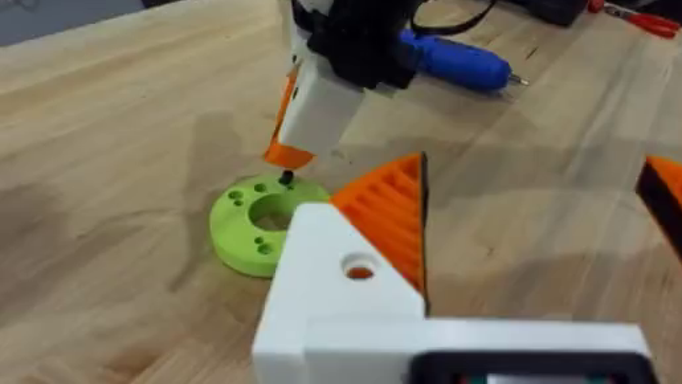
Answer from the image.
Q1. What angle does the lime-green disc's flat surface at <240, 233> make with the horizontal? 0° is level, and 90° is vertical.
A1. 1°

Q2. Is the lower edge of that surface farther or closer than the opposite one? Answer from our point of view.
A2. closer

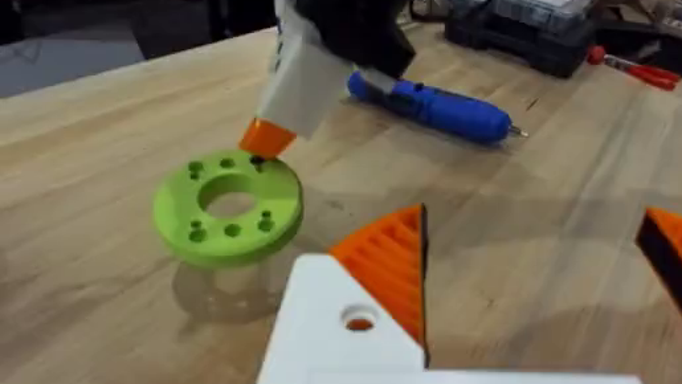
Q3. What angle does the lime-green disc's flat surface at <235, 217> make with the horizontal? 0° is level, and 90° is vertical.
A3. 15°

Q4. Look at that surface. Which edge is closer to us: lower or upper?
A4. lower

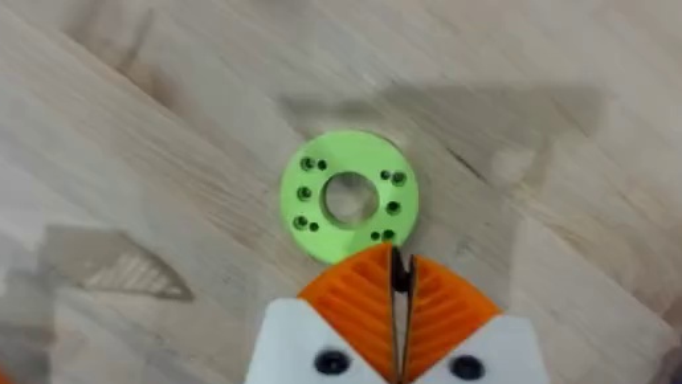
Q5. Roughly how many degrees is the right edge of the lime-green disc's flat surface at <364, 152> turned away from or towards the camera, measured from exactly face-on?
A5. 2° towards

